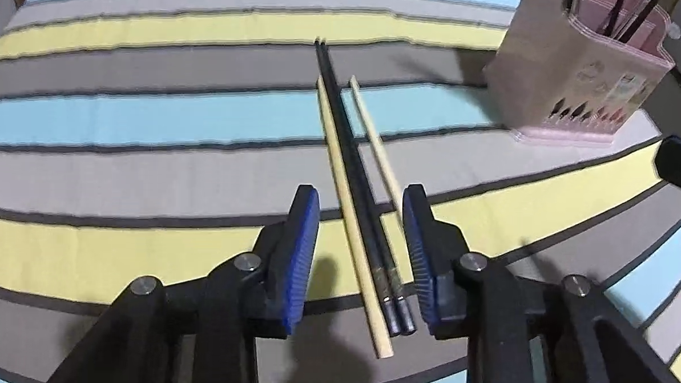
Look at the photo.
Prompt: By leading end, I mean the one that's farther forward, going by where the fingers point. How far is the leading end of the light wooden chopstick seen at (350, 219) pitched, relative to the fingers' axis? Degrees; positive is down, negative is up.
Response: -33

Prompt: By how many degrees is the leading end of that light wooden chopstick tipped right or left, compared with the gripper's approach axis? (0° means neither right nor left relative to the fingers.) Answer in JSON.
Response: {"direction": "left", "degrees": 15}

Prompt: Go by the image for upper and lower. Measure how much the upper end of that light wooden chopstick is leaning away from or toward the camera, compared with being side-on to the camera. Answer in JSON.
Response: {"direction": "away", "degrees": 27}

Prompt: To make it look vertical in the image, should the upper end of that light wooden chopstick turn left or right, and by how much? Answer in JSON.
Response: {"turn": "right", "degrees": 14}

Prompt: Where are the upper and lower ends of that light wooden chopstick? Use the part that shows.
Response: (318, 77) and (385, 357)

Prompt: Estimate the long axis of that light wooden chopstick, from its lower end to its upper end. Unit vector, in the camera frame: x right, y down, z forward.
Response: x=-0.19, y=-0.87, z=0.46

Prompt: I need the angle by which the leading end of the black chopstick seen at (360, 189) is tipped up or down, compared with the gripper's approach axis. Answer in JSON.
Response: {"direction": "up", "degrees": 33}

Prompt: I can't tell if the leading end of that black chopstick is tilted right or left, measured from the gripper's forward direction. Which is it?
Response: left

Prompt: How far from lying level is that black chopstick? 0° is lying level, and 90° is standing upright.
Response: 0°

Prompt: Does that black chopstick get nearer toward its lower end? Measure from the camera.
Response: yes

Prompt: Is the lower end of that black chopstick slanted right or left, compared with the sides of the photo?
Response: right

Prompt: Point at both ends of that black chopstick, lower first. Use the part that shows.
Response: (403, 336) and (320, 39)

